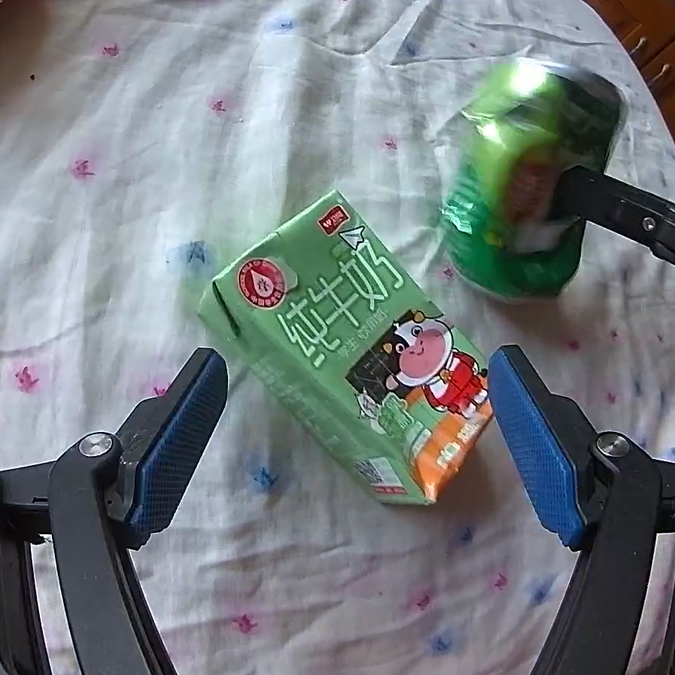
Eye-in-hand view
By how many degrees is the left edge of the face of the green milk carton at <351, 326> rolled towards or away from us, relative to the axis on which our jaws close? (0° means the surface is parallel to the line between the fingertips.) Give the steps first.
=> Normal (right, down, forward): (0.41, -0.18, -0.90)
Line between the fingertips: (1.00, 0.01, -0.02)
Result: towards by 25°
